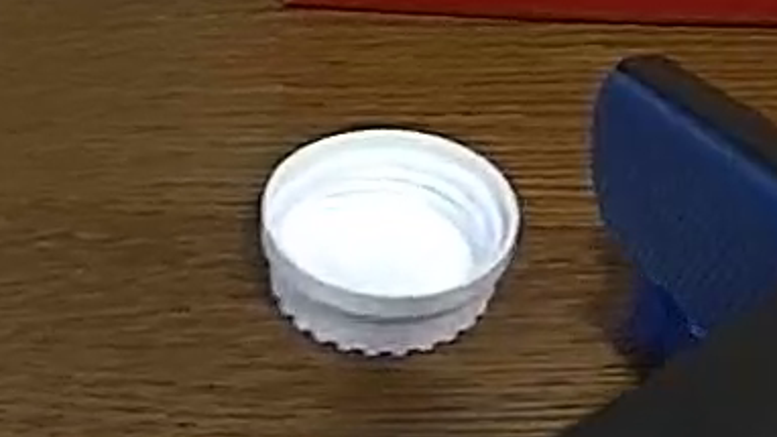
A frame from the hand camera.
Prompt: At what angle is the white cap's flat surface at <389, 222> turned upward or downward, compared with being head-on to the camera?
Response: Up by 47 deg.

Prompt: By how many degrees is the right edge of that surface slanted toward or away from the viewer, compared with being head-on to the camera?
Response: Away by 7 deg.

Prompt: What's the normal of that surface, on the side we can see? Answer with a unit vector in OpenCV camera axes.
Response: [0.09, -0.73, -0.68]

